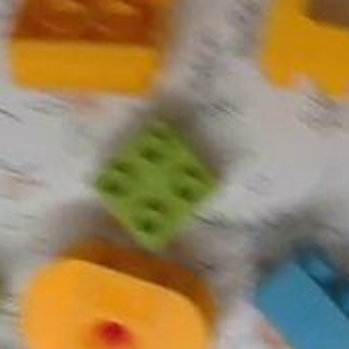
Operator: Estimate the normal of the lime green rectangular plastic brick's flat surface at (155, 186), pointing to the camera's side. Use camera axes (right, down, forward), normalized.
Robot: x=-0.11, y=0.11, z=-0.99
